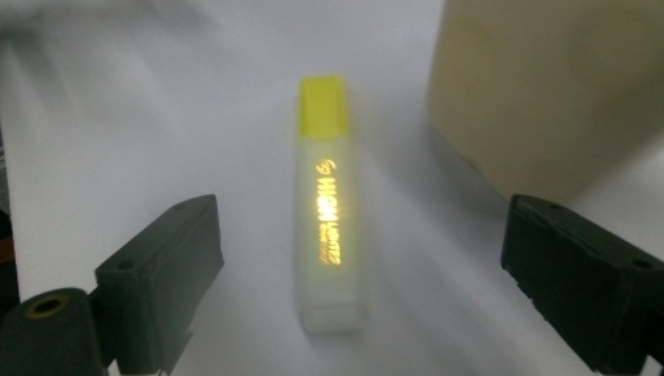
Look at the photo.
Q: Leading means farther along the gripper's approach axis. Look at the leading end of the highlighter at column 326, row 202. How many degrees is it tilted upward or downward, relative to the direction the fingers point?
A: 42 degrees up
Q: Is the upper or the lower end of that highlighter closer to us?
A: Lower
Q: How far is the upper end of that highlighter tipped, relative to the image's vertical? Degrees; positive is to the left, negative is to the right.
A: 3
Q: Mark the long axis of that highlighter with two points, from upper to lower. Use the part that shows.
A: column 319, row 76 and column 333, row 331
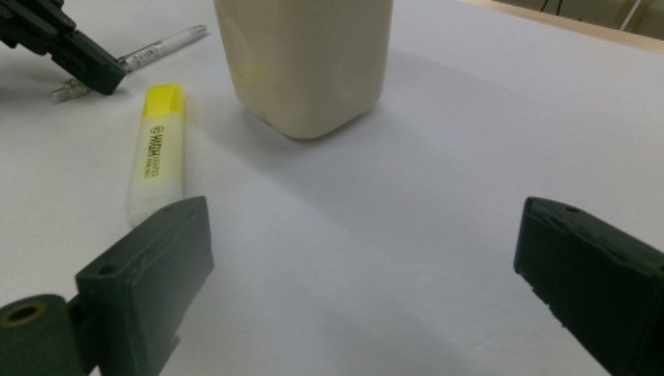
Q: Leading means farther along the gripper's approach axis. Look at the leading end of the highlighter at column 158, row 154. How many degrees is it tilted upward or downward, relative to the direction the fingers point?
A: 28 degrees up
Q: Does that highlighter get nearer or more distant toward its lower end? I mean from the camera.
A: Nearer
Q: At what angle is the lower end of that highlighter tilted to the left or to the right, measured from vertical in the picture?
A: 7 degrees left
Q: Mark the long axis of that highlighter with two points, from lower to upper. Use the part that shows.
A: column 150, row 226 and column 167, row 82
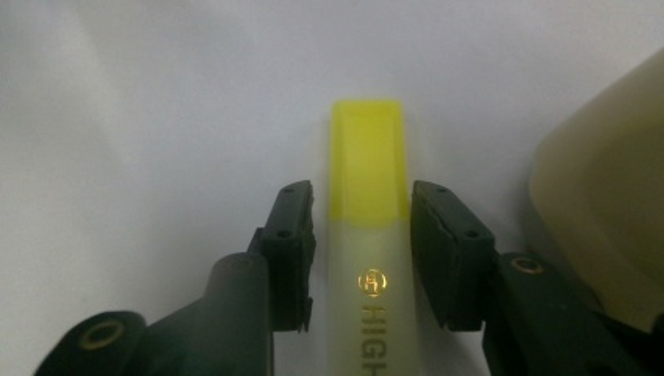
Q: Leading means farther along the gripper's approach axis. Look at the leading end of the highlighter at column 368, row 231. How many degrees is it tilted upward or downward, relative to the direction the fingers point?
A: 57 degrees up
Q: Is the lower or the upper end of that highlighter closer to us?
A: Lower
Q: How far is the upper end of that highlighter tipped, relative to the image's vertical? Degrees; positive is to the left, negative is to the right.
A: 2
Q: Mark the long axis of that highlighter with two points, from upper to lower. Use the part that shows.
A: column 364, row 99 and column 373, row 375
